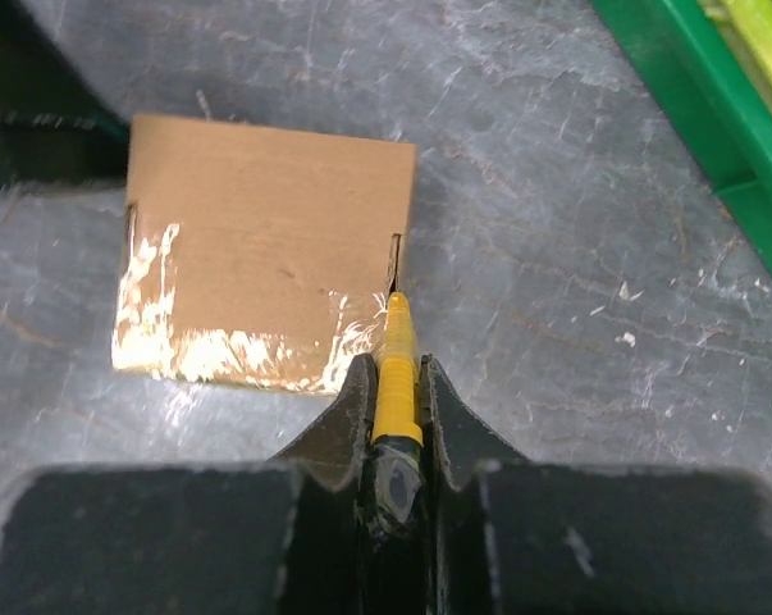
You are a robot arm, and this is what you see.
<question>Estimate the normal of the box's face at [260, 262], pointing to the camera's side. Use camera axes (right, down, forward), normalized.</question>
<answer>[-0.04, 0.05, -1.00]</answer>
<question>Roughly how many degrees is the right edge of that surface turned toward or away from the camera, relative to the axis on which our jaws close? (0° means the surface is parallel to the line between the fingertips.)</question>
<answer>toward by 1°</answer>
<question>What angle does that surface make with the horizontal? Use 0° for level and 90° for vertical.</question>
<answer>1°</answer>
